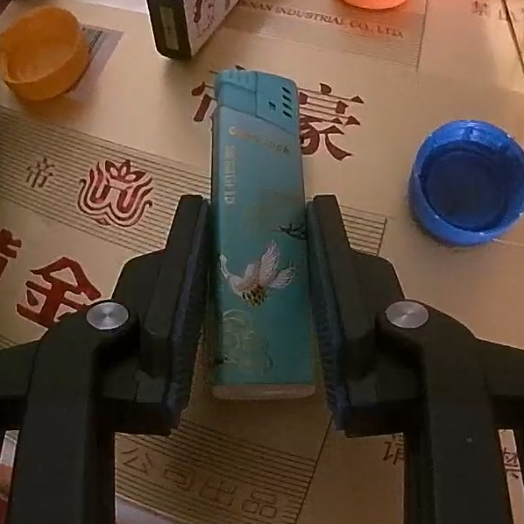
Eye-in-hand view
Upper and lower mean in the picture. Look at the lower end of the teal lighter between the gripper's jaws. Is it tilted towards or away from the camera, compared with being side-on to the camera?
Towards
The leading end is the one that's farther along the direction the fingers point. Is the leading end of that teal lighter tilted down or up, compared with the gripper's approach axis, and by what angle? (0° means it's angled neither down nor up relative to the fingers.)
35° up
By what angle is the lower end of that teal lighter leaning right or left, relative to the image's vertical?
2° right
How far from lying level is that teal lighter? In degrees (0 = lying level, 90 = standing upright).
2°
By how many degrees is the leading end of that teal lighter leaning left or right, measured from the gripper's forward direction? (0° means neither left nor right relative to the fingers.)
3° left
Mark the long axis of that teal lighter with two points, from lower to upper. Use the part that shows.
column 264, row 398 and column 252, row 69
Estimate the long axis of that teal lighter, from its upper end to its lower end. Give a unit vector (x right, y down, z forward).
(0.04, 0.94, -0.34)
